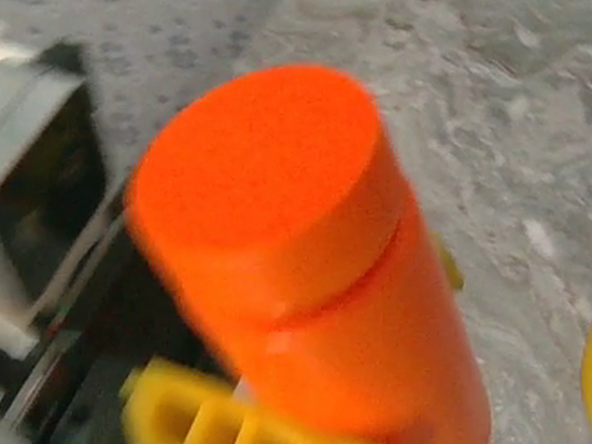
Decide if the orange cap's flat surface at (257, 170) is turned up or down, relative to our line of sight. up
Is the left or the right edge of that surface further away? the left edge
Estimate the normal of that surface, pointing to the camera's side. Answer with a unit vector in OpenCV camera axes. (-0.28, -0.60, -0.75)
